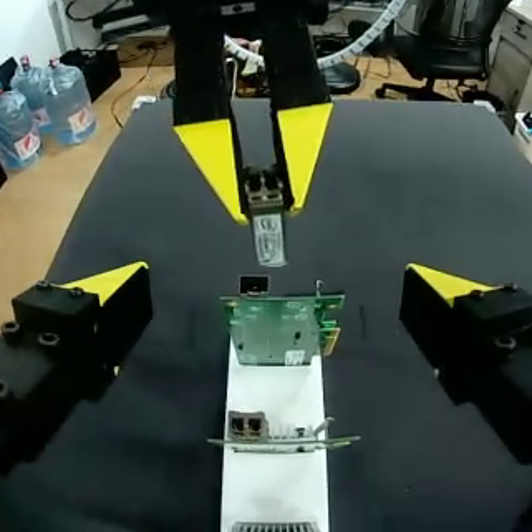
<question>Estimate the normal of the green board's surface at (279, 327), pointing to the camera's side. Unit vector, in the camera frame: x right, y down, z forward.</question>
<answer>x=-0.01, y=0.84, z=-0.54</answer>
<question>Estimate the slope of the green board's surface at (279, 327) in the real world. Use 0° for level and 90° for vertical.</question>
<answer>90 degrees</answer>
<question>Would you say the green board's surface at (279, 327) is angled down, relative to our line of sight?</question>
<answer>yes</answer>
